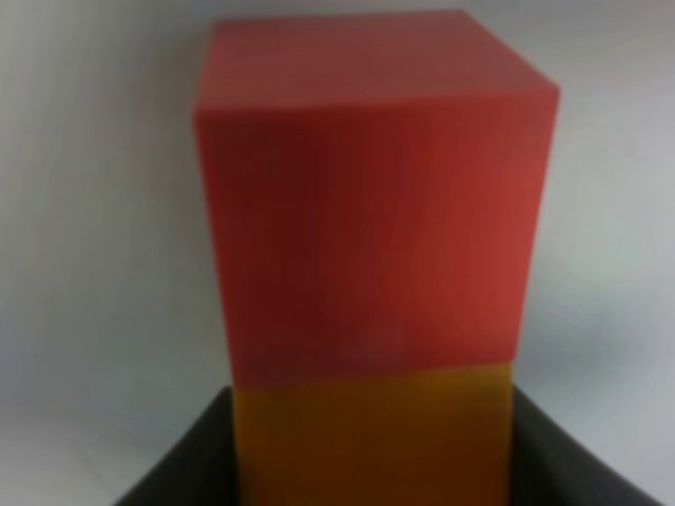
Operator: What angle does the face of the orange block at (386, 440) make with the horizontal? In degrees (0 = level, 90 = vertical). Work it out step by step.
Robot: Normal (right, down, forward): x=0.12, y=0.39, z=-0.91
Up: x=0.11, y=0.55, z=-0.83
Result: 10 degrees
